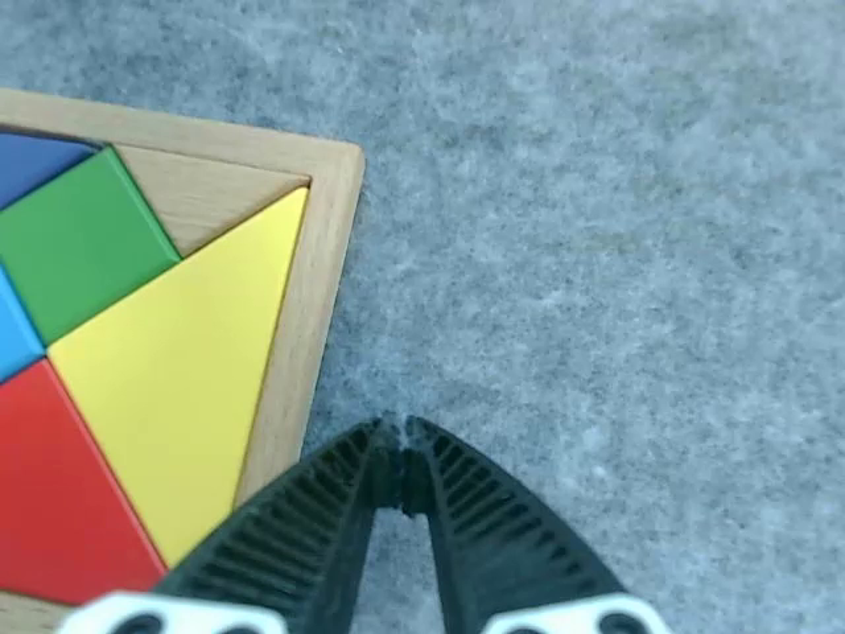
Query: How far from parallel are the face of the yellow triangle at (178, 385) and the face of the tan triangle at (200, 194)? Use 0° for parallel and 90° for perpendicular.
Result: 1°
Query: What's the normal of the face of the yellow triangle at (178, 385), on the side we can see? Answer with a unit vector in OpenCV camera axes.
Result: x=-0.02, y=-0.19, z=-0.98
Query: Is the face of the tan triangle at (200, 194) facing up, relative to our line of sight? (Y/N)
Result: Y
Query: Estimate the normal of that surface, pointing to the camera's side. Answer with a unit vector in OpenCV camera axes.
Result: x=-0.03, y=-0.21, z=-0.98
